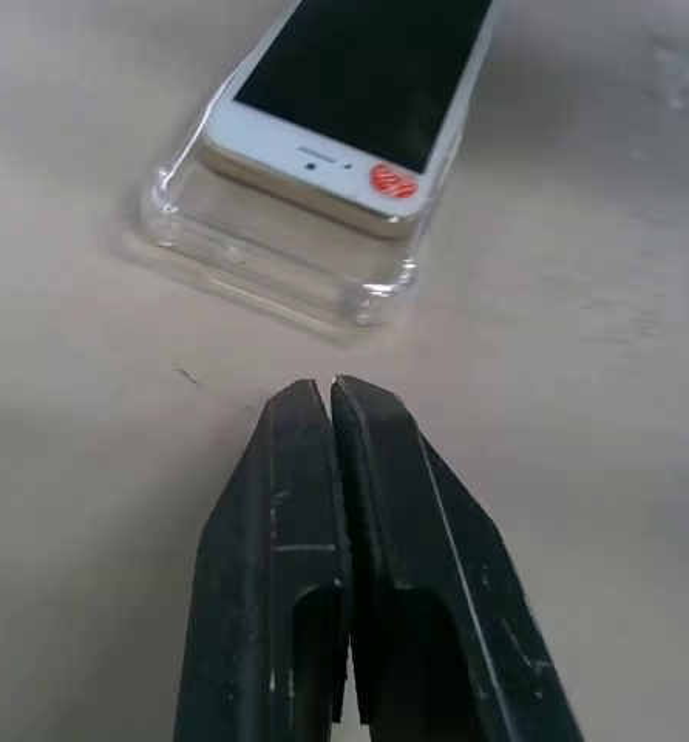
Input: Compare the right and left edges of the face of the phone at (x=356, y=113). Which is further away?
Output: right
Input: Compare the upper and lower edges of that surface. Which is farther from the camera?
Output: upper
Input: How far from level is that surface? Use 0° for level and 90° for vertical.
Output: 5°
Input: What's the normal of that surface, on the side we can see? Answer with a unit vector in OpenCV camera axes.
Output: (0.23, -0.46, -0.86)
